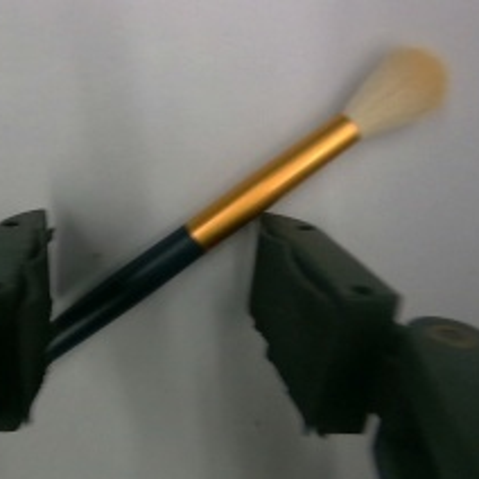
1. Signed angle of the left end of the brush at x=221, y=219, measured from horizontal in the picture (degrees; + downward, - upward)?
36
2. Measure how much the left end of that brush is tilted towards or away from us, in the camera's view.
towards by 1°
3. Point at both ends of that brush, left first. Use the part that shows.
x=41, y=348 and x=441, y=61
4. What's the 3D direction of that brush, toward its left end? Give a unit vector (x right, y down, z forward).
[-0.81, 0.58, -0.02]
